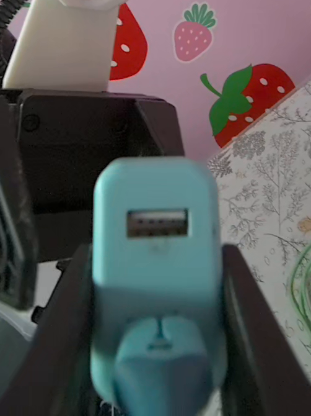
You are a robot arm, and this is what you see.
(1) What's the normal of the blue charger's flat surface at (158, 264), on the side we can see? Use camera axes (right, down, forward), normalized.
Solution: x=-0.03, y=0.09, z=-1.00
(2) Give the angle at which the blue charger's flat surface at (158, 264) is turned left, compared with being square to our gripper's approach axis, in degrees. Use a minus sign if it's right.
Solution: 2
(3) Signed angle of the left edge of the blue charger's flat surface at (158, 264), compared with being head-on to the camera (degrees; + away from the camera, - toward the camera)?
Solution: 1
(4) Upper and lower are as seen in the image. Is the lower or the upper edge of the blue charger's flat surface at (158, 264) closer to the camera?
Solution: upper
